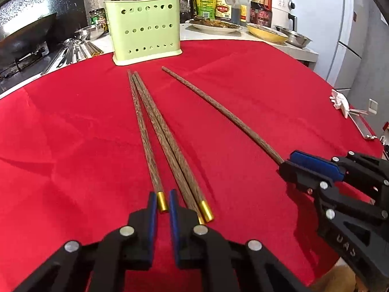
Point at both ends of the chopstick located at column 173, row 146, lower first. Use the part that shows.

column 211, row 220 and column 133, row 72

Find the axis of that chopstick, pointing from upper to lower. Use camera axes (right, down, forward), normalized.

x=0.43, y=0.70, z=-0.57

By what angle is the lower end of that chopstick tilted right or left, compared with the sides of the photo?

28° right

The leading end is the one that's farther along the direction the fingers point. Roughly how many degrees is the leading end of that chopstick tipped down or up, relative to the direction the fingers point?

35° up

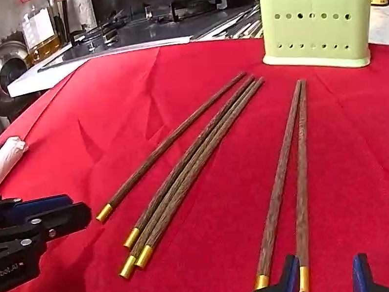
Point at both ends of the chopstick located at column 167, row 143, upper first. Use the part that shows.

column 244, row 72 and column 98, row 221

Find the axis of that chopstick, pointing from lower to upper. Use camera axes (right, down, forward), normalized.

x=0.57, y=-0.59, z=0.57

